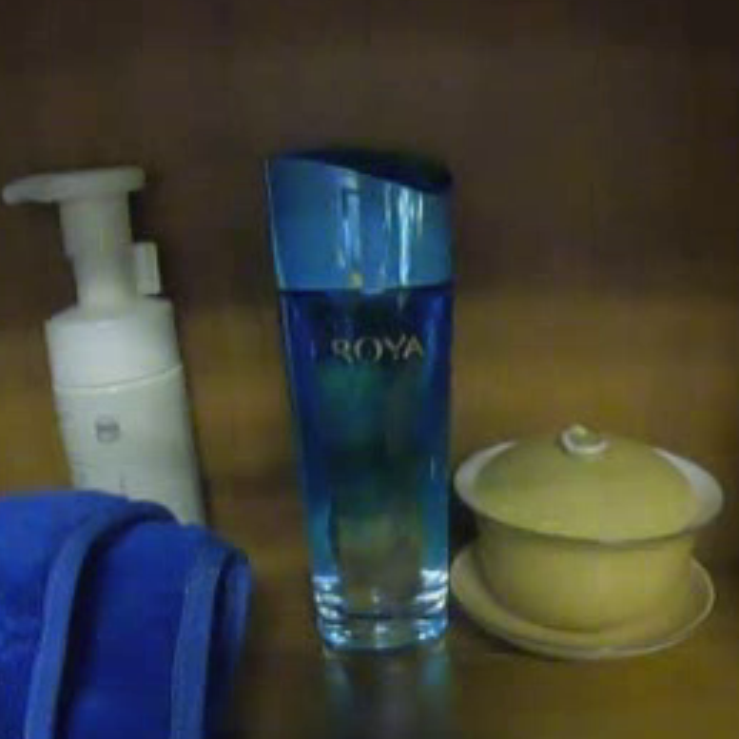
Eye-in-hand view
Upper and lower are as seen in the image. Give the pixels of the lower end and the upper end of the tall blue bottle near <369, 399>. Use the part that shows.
<387, 651> and <351, 149>
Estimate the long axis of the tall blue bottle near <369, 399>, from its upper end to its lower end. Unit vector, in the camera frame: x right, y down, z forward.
(0.06, 0.93, 0.37)
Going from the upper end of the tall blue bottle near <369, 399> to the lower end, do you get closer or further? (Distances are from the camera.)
Further.
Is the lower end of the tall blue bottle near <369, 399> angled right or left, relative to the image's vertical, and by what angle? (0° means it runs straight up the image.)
4 degrees right.
